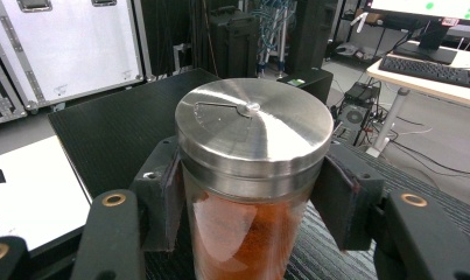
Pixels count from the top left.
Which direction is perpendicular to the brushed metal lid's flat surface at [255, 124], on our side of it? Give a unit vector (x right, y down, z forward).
(0.05, -0.78, -0.63)
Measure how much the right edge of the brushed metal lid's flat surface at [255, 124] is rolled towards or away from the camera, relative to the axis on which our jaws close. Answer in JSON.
{"direction": "away", "degrees": 1}
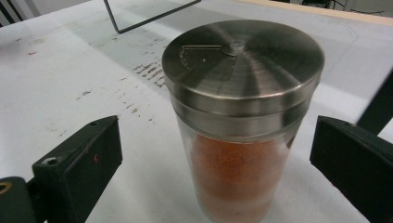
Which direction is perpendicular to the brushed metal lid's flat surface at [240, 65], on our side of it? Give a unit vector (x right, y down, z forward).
(-0.12, -0.69, -0.71)
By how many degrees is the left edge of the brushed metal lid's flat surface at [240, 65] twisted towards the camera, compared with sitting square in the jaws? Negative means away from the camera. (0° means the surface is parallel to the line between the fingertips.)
-7
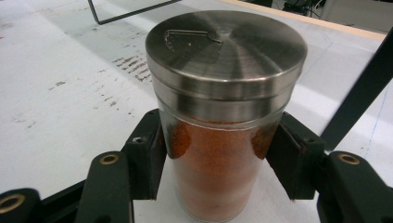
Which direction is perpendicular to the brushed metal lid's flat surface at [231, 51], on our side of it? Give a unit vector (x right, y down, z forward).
(-0.01, -0.69, -0.72)
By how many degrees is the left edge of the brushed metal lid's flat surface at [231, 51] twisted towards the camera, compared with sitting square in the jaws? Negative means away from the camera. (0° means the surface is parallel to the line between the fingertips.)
-1
